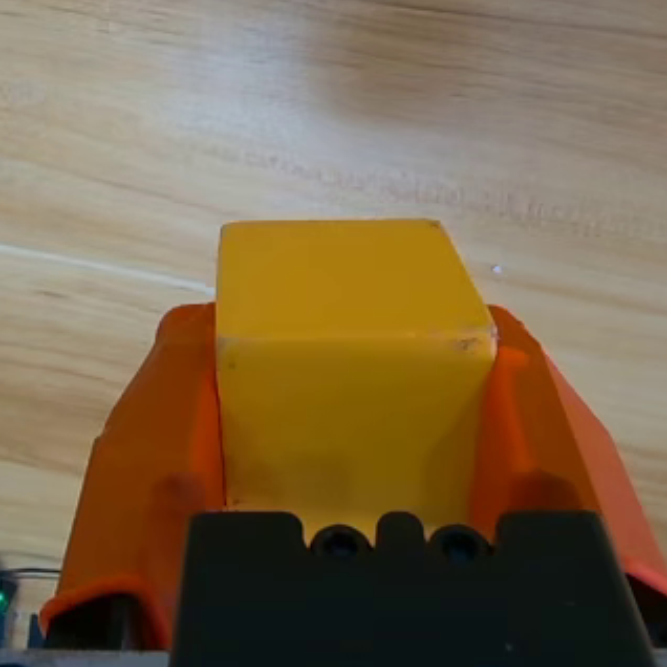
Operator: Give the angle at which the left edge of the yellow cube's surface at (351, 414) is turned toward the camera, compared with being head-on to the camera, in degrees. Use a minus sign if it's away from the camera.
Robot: 5
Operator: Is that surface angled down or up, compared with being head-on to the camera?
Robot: Down
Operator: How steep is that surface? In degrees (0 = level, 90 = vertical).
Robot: 7°
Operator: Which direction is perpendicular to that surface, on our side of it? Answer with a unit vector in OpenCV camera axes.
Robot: x=0.05, y=0.51, z=-0.86
